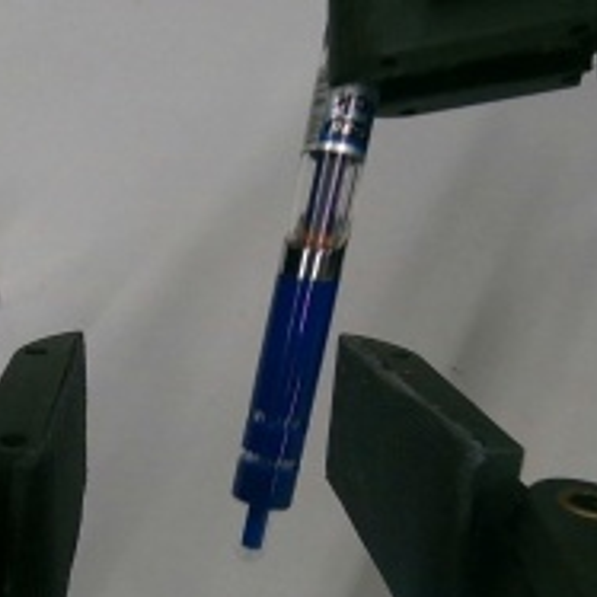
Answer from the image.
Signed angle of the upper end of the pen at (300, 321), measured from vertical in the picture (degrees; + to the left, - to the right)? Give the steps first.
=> Ends: upper (355, 76); lower (249, 547)
Result: -13
